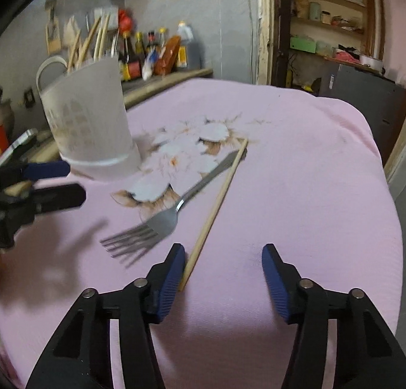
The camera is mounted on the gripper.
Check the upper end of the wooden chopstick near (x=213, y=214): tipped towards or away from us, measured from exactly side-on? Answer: away from us
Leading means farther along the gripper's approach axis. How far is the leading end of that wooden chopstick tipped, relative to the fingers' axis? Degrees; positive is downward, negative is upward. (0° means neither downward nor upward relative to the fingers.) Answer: -33
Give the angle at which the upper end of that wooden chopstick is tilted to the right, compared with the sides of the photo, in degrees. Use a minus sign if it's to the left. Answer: 24
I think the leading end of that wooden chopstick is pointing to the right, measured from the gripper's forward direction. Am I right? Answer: yes
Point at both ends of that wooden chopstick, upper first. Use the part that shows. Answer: (x=247, y=138) and (x=179, y=290)
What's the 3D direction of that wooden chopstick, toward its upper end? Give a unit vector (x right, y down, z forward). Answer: (0.37, -0.69, 0.62)
